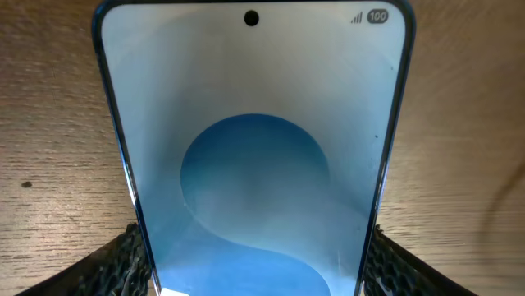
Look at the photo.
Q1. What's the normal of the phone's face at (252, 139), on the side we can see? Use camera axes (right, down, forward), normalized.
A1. [0.00, 0.40, -0.92]

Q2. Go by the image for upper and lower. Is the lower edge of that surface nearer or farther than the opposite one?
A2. farther

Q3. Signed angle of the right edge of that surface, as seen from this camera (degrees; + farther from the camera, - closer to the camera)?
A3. -2

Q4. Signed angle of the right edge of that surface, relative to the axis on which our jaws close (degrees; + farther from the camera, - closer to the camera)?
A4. 0

